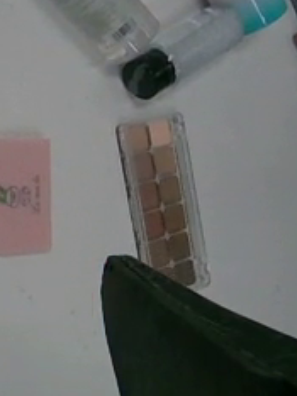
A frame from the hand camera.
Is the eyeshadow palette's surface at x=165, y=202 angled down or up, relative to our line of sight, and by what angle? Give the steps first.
Normal (right, down, forward): [0.67, 0.02, -0.75]
Result: 2 degrees down.
